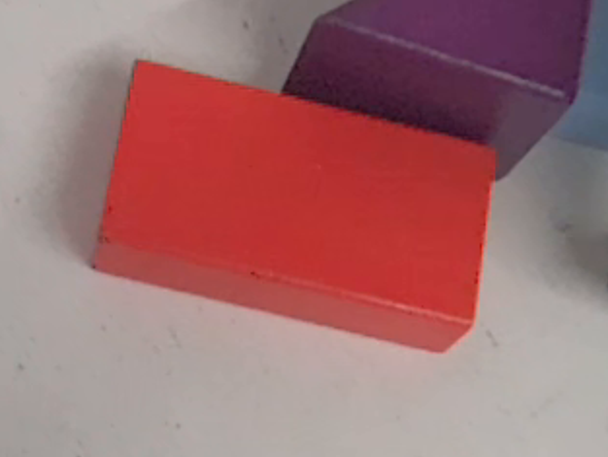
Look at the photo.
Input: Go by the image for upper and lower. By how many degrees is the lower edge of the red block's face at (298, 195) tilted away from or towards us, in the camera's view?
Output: Towards by 19°
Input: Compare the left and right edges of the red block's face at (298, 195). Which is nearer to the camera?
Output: Left
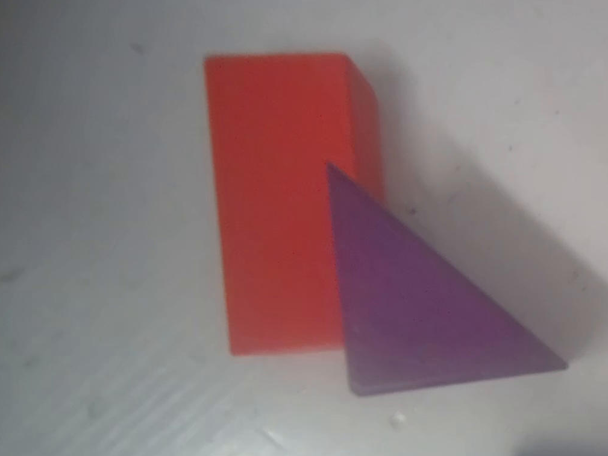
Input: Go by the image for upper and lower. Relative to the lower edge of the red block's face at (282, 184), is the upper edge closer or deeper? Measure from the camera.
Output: Deeper
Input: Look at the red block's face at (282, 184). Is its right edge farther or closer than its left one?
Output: Closer
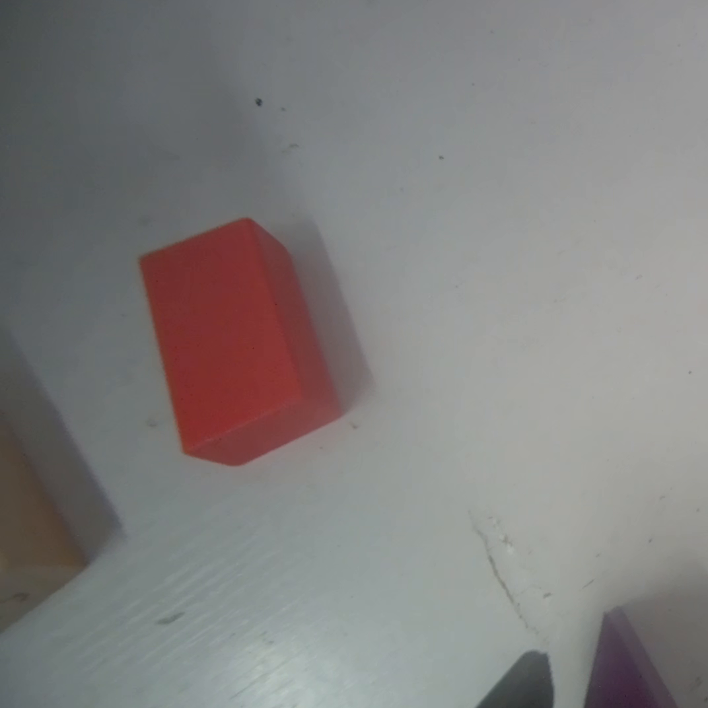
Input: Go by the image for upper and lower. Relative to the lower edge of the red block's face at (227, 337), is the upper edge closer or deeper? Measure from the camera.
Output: Deeper
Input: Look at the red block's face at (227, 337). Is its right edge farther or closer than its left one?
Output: Closer
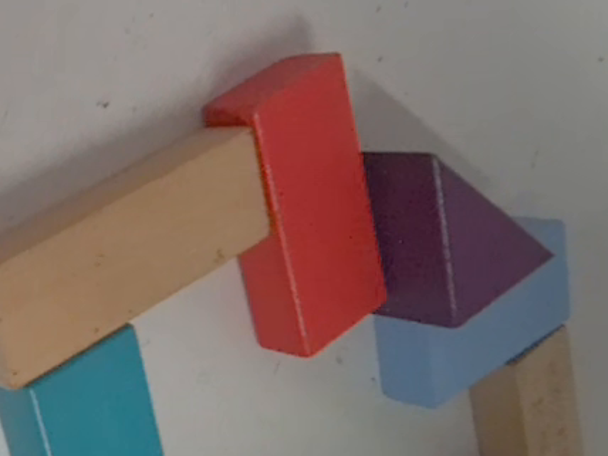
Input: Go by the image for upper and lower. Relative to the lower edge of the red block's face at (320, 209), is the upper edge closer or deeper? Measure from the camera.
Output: Closer
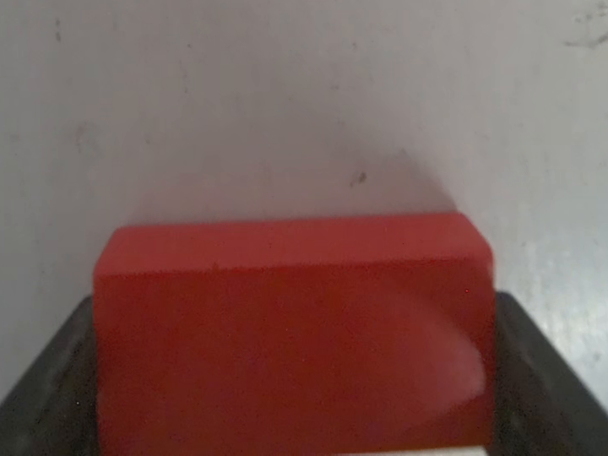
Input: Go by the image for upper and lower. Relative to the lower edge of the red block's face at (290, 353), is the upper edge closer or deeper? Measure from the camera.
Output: Closer
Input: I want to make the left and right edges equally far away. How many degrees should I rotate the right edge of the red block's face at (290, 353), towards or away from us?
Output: Turn it towards us by 4°
